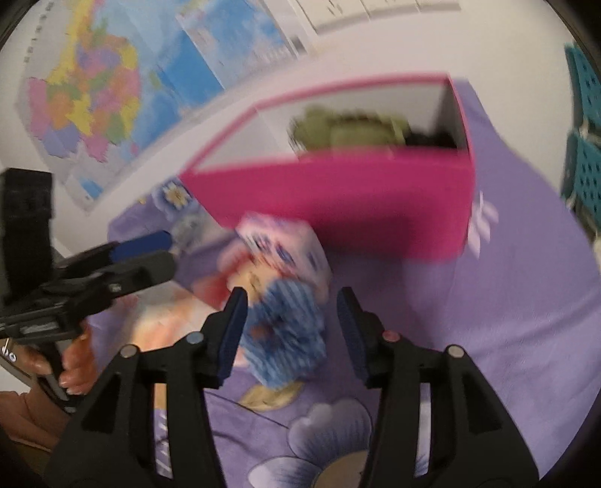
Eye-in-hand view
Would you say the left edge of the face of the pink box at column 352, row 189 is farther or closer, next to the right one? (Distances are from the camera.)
Farther.

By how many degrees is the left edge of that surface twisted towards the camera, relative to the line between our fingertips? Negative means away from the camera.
-27

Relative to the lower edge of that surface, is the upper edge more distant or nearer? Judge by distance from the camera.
Nearer.

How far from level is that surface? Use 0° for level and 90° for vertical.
90°.

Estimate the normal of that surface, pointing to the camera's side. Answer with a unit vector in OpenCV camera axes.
(-0.44, 0.79, -0.44)

